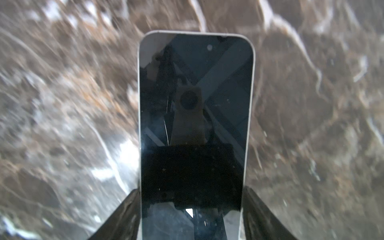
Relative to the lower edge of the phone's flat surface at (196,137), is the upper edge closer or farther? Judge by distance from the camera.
closer
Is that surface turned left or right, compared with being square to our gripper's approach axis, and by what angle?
4° right
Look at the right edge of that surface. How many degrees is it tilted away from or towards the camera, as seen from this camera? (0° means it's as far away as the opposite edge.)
6° away from the camera
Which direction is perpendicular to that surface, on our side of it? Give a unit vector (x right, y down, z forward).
x=0.08, y=0.12, z=-0.99
